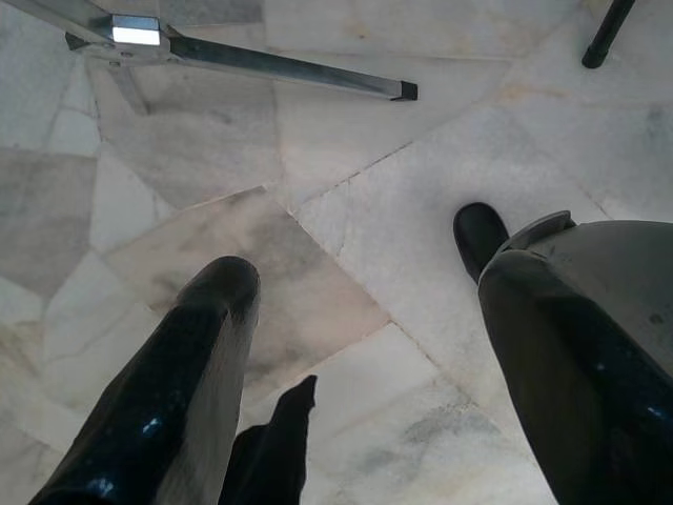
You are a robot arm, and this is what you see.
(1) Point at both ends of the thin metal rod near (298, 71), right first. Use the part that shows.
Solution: (417, 94) and (169, 47)
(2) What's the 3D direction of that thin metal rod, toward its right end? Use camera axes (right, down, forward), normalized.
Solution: (0.72, -0.14, 0.68)
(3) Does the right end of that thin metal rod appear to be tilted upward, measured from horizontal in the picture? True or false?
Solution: false
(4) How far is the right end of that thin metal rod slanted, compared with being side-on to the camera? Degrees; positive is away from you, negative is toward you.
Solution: 42
